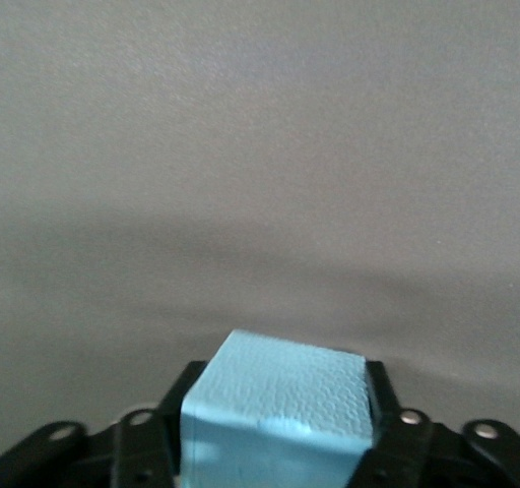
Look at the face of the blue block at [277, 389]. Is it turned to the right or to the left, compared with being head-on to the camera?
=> to the right
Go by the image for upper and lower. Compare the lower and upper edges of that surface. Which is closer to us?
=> the lower edge
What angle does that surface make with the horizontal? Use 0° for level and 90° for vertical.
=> 86 degrees
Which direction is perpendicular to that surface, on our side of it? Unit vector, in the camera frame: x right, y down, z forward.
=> x=0.12, y=-0.96, z=-0.25
